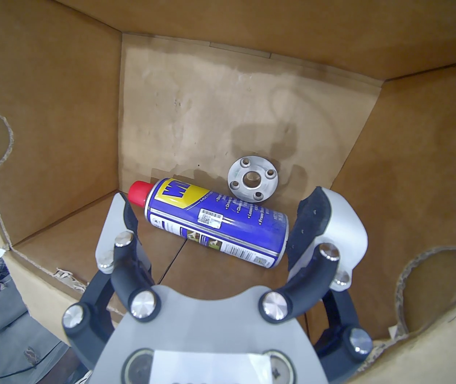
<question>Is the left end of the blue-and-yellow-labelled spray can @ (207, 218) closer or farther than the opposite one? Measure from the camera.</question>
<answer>Farther</answer>
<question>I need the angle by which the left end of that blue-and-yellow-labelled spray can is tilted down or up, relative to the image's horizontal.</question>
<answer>21 deg up</answer>
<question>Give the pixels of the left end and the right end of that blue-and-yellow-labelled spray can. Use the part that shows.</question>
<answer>(129, 188) and (285, 247)</answer>
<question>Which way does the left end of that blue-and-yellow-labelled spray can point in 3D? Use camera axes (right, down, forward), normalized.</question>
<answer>[-0.94, -0.33, 0.09]</answer>
